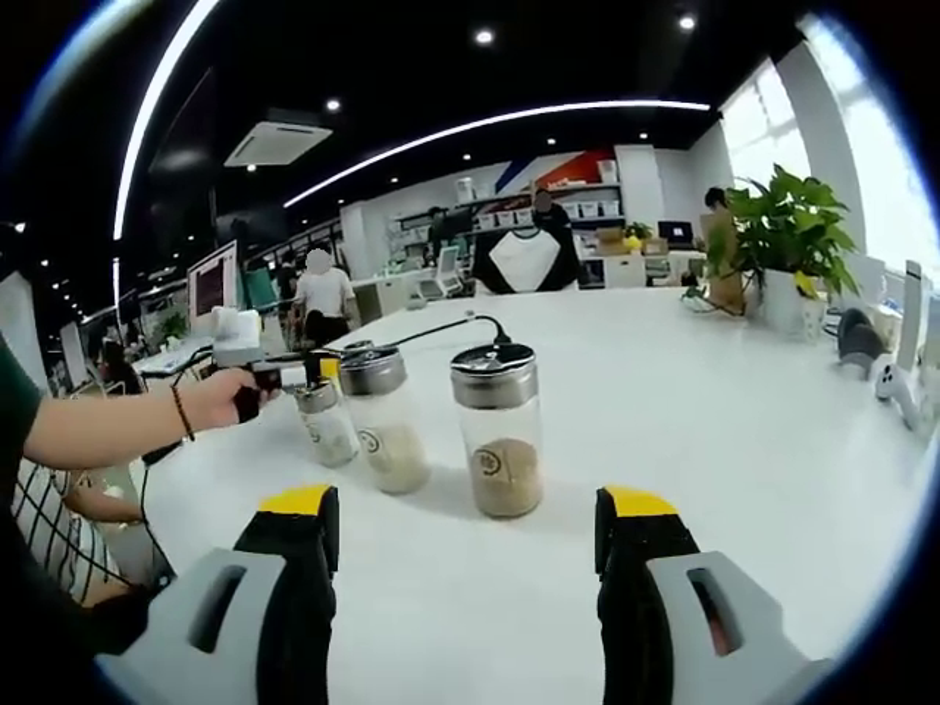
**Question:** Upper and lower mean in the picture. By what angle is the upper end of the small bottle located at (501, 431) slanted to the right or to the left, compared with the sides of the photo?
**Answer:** 6° to the left

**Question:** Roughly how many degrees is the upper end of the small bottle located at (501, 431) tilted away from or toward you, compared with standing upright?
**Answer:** 1° away from me

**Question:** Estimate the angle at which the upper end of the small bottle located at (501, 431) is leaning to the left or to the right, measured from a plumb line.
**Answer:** 1° to the right

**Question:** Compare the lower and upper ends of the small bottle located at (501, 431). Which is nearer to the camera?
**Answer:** the upper end

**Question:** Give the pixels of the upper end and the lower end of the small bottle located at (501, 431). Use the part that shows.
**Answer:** (491, 344) and (509, 517)

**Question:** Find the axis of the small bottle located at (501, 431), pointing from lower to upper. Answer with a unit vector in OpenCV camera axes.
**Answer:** [-0.14, -0.94, -0.30]

